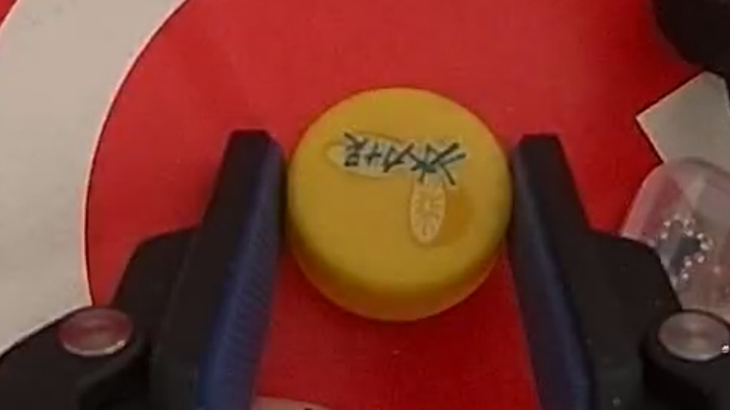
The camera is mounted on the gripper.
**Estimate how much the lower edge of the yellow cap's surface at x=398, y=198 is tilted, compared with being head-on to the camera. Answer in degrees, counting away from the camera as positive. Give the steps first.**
Normal (right, down, forward): (0.03, -0.27, -0.96)
Result: -16

